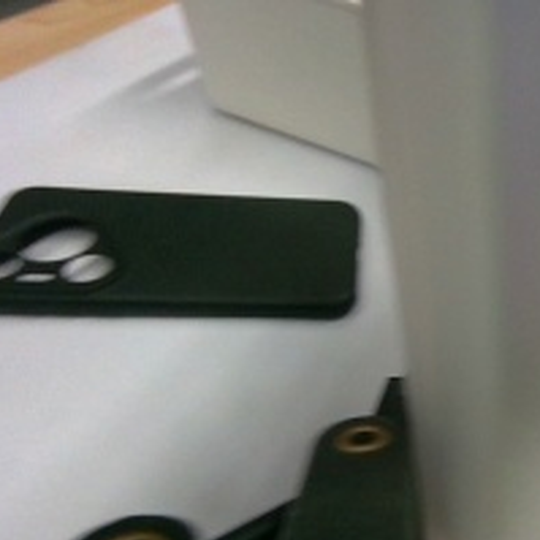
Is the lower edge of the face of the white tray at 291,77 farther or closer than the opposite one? farther
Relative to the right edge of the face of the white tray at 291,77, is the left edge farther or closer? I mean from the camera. farther
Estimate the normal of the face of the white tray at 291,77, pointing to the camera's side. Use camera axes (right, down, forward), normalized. [-0.55, 0.66, -0.50]
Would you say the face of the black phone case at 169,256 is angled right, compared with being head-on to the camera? no
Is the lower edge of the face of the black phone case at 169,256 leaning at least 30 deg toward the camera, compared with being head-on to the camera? yes
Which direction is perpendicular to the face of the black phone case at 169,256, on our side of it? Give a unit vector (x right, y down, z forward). [-0.11, -0.71, -0.70]
